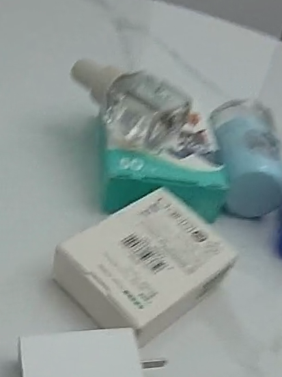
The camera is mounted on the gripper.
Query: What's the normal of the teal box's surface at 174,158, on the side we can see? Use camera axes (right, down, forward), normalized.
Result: x=0.20, y=-0.72, z=-0.66
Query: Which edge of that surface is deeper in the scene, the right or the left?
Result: The right edge
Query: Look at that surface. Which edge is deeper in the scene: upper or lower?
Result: The upper edge
